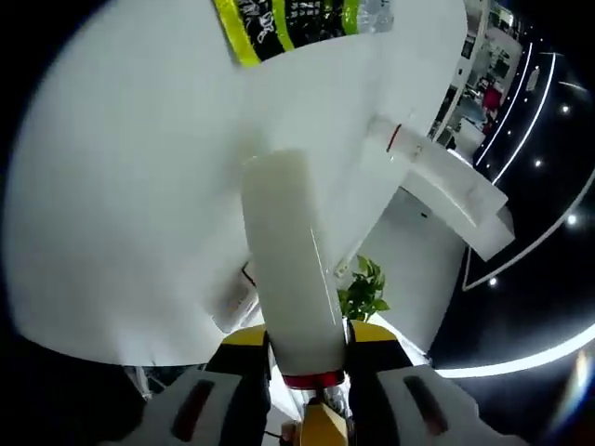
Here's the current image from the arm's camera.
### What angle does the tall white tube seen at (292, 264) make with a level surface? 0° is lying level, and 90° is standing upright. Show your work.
Ends: lower (315, 375); upper (272, 152)
Axis, upper to lower (right, down, forward): [0.18, 0.97, -0.16]
Up: [0.72, 0.59, -0.37]
Result: 50°

